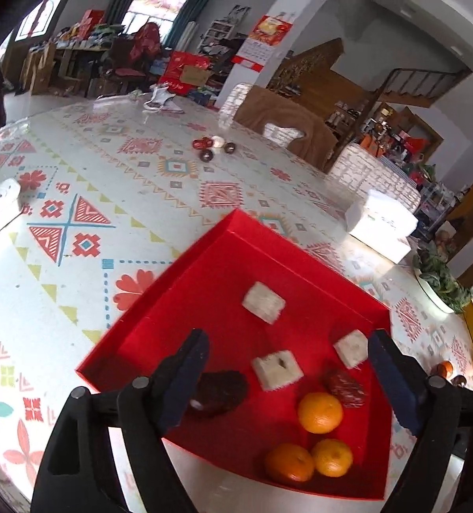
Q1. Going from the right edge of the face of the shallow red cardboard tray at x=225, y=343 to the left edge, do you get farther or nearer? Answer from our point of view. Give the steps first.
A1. Normal (right, down, forward): (0.35, -0.67, -0.66)
Result: nearer

